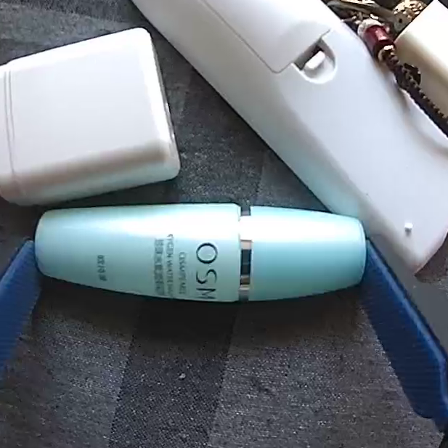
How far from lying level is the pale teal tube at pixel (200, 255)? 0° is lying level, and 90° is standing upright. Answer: 1 degree
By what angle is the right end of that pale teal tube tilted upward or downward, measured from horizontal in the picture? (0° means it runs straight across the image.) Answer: down by 2 degrees
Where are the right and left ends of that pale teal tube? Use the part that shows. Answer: (366, 254) and (34, 243)
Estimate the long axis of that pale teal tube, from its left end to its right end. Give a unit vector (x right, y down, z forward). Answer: x=1.00, y=0.03, z=0.01
